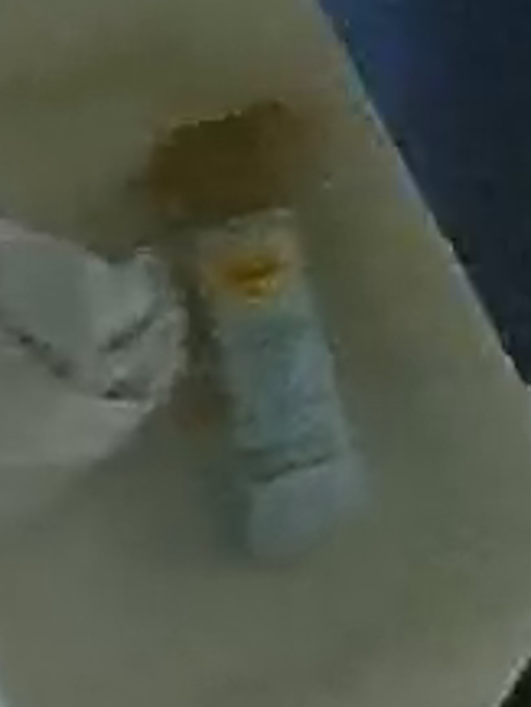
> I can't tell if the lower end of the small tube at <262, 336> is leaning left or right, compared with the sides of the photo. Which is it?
Right.
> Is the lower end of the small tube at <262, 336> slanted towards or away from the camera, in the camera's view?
Away.
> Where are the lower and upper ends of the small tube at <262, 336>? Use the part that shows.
<311, 550> and <208, 119>
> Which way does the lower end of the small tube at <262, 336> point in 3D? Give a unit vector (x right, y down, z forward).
x=0.26, y=0.95, z=0.17
